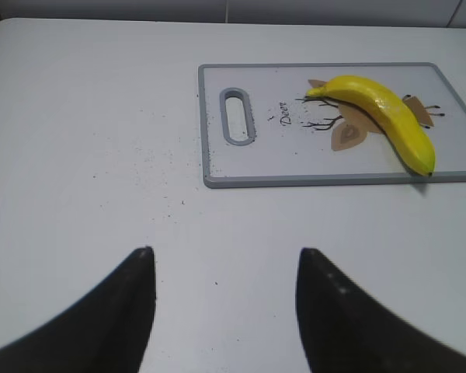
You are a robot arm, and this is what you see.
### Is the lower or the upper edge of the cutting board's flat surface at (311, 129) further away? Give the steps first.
Normal (right, down, forward): [0.06, -0.61, -0.79]
Result: The upper edge

